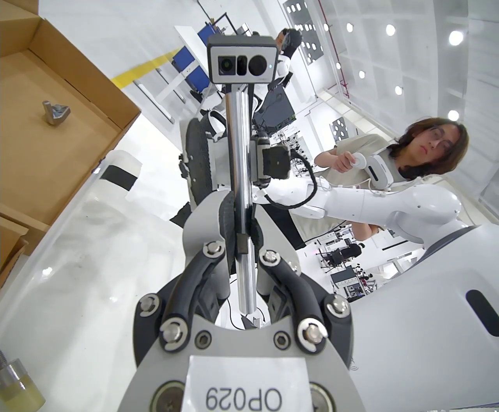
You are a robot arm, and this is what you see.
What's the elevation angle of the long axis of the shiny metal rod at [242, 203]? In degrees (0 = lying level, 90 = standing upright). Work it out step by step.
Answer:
Ends: upper [236, 91]; lower [248, 313]
Axis, lower to upper (right, down, forward): (-0.05, -0.98, -0.19)
Up: (0.84, -0.45, -0.31)
Result: 27 degrees.
